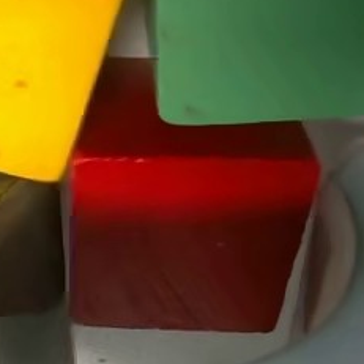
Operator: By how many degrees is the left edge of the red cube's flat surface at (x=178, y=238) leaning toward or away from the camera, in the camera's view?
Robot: toward by 6 degrees
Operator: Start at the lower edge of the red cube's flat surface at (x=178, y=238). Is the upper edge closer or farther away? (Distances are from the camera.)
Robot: closer
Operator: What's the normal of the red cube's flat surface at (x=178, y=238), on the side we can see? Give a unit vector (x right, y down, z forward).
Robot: x=0.09, y=0.50, z=-0.86
